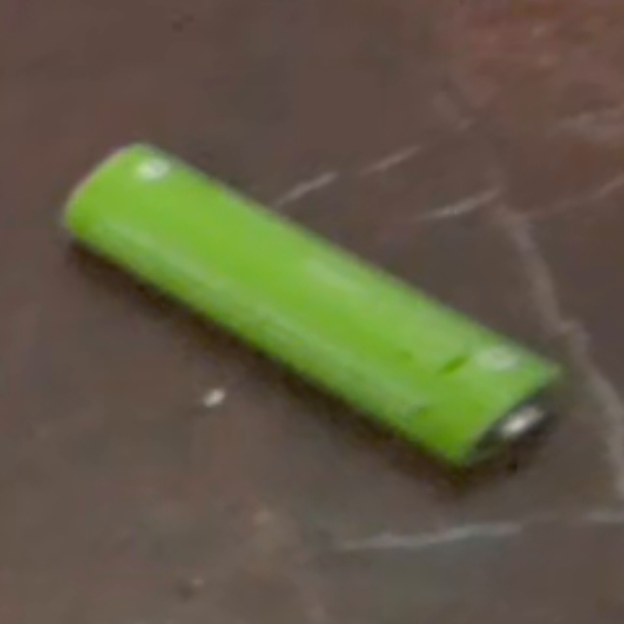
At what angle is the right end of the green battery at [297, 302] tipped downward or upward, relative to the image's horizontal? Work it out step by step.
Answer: Ends: right [538, 436]; left [82, 182]
Result: Downward by 29°
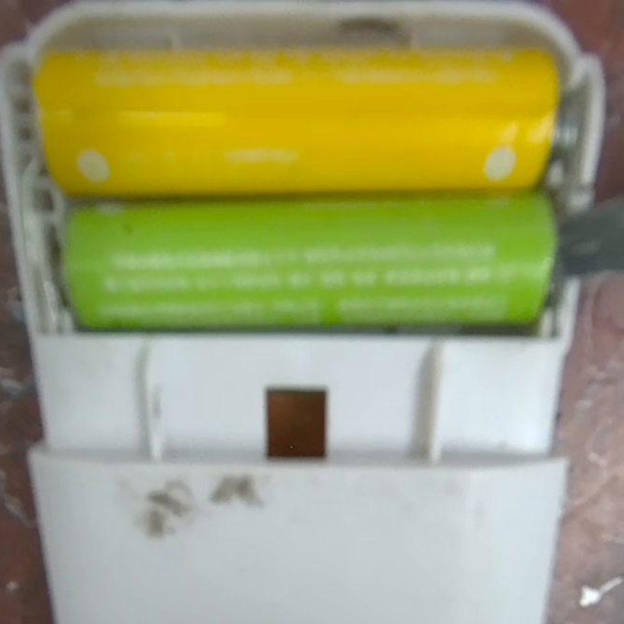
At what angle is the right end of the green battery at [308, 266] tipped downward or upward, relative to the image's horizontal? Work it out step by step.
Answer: Ends: right [553, 266]; left [62, 265]
Result: 0°
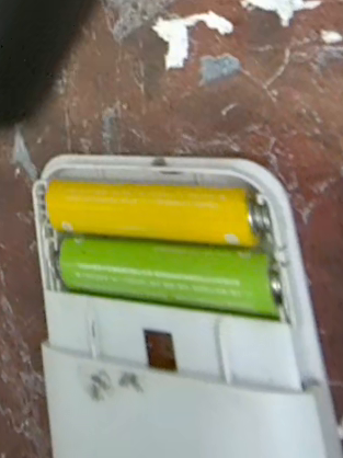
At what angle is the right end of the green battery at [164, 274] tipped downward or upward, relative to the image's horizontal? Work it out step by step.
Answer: Ends: right [281, 287]; left [58, 262]
Result: Downward by 7°
